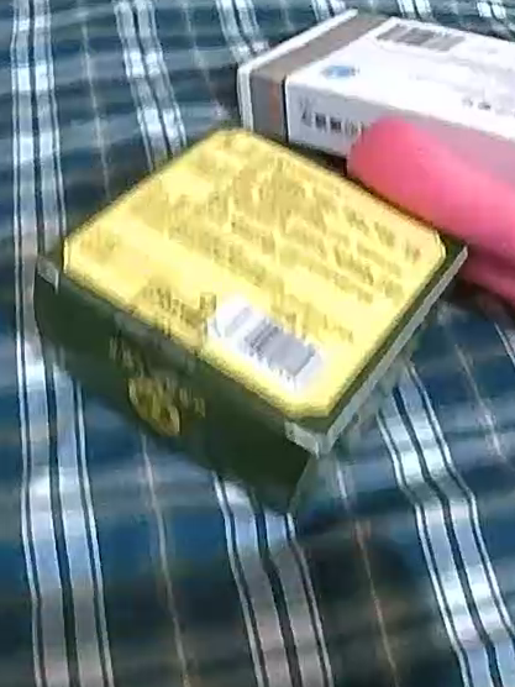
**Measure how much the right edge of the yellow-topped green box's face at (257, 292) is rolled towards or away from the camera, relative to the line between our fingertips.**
4° away

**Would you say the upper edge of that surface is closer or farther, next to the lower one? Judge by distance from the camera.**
farther

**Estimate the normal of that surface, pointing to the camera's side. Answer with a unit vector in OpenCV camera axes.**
[0.12, -0.61, -0.78]

